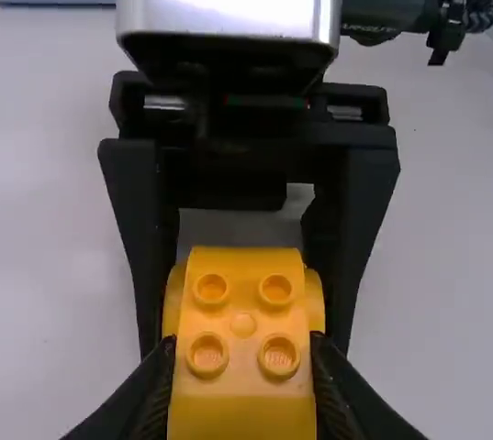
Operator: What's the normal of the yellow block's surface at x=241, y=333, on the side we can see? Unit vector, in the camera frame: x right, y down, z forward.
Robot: x=0.02, y=-0.61, z=-0.79
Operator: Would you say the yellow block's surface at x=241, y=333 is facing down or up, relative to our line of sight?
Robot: Up.
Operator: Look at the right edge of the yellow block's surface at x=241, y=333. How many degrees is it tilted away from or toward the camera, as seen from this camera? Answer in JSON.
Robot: {"direction": "away", "degrees": 1}
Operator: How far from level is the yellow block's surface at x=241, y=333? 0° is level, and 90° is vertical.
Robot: 2°.
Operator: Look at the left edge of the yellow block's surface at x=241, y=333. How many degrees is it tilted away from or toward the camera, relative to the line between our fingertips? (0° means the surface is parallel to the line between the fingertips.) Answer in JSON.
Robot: {"direction": "toward", "degrees": 1}
